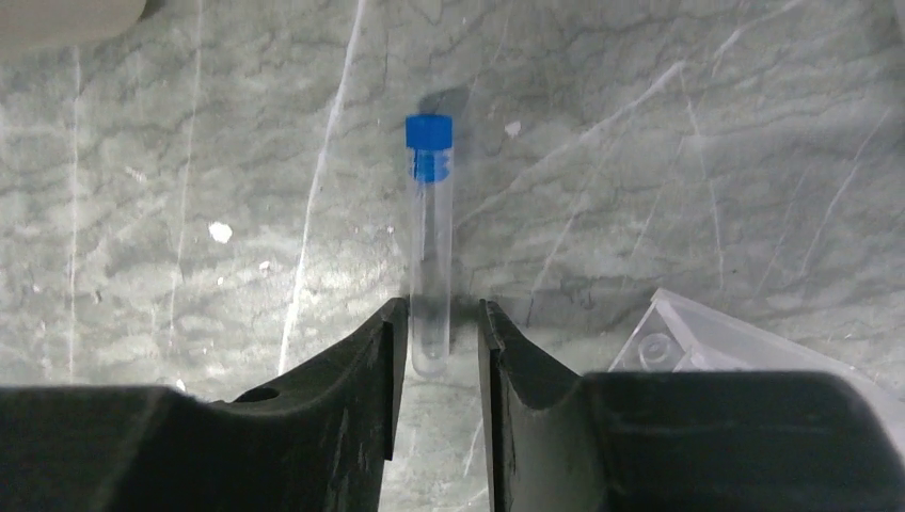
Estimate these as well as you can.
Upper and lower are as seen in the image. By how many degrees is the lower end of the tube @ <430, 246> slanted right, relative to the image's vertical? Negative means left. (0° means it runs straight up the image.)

-1

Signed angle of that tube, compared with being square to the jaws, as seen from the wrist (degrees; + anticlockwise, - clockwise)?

-3

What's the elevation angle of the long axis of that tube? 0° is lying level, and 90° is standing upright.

3°

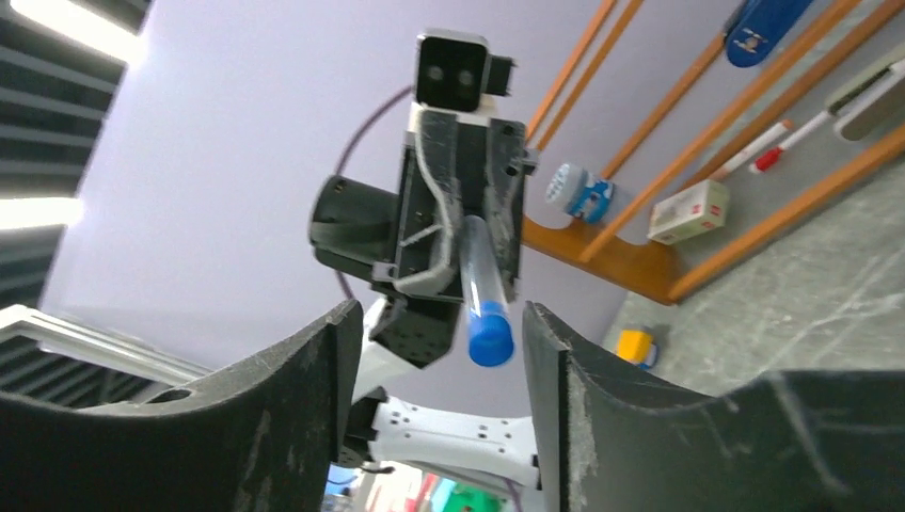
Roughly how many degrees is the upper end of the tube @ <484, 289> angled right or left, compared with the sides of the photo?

9° left

